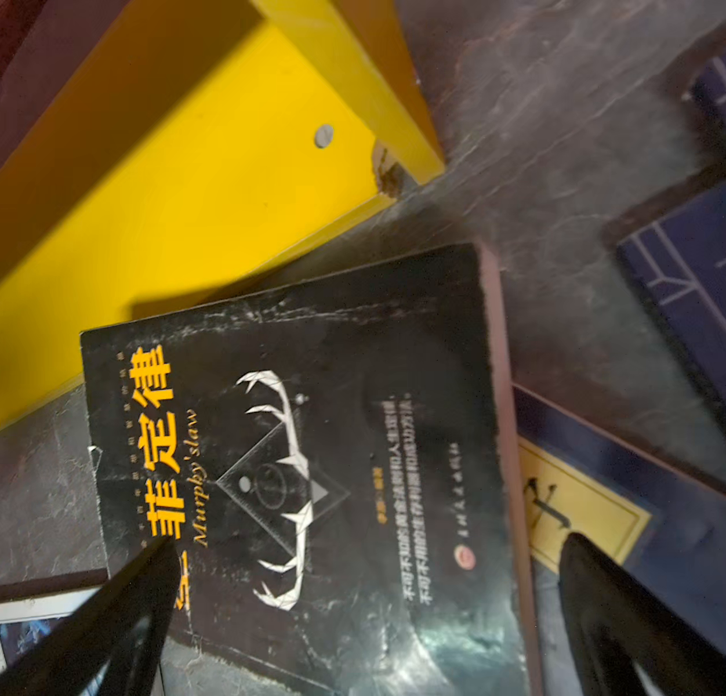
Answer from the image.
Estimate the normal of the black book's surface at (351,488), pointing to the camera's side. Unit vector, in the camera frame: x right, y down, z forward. (-0.50, 0.01, -0.86)
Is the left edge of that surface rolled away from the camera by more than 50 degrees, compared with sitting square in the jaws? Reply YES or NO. NO
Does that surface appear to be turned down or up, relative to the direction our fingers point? up
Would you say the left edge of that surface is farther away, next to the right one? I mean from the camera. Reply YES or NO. YES
